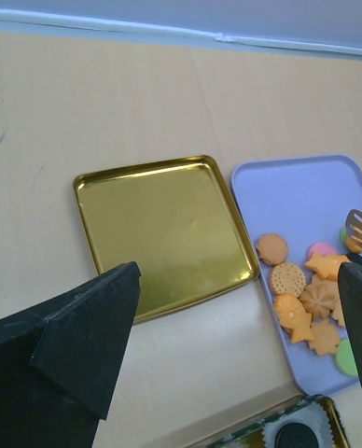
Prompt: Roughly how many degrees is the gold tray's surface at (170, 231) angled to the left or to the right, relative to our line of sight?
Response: 9 deg right

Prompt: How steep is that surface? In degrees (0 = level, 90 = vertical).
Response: 0 deg

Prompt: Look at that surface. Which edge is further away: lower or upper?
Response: upper

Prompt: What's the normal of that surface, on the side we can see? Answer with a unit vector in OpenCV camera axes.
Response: [0.18, -0.39, -0.90]

